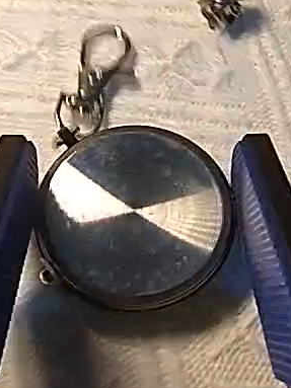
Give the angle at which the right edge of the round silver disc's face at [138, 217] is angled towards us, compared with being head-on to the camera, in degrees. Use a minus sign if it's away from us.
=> 6
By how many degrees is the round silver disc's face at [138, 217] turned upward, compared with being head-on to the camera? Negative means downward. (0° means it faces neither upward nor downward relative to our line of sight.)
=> 10
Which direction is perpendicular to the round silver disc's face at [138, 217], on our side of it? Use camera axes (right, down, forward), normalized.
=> [-0.09, -0.21, -0.97]
